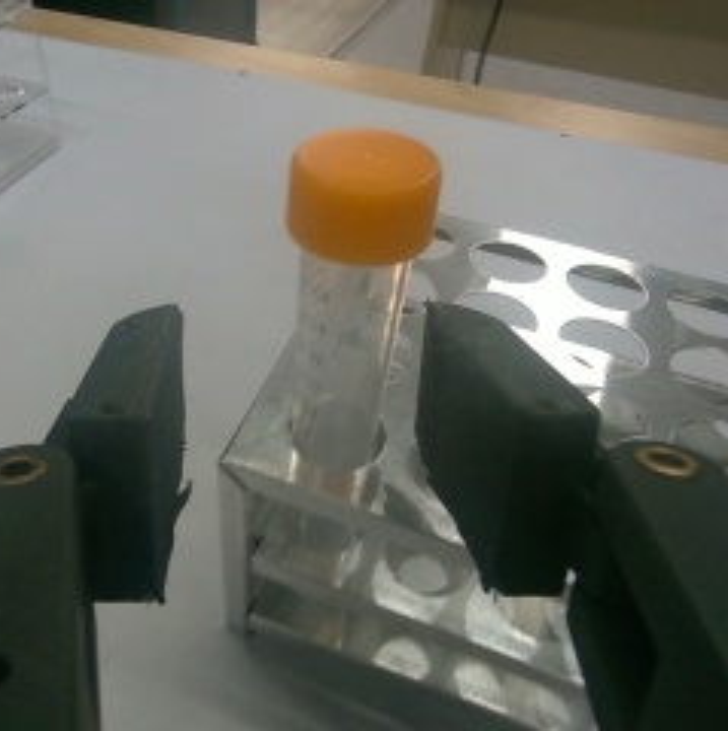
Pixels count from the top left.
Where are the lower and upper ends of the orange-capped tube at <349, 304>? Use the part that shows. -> <328, 469> and <370, 130>
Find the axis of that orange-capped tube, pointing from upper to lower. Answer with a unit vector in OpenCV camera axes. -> (-0.11, 0.70, 0.70)
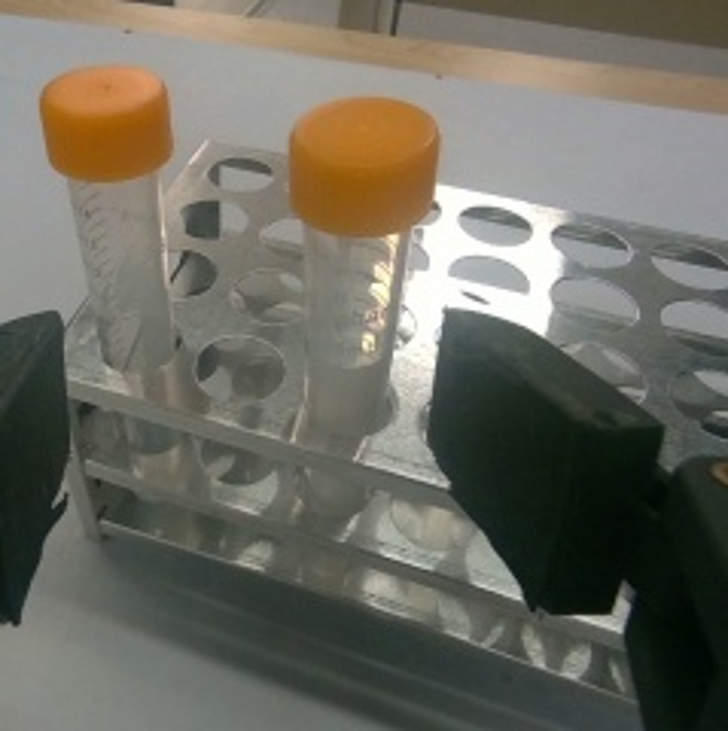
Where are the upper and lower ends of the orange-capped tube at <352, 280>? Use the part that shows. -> <355, 98> and <349, 452>
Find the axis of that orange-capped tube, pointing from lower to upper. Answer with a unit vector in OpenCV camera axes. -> (0.03, -0.66, -0.75)
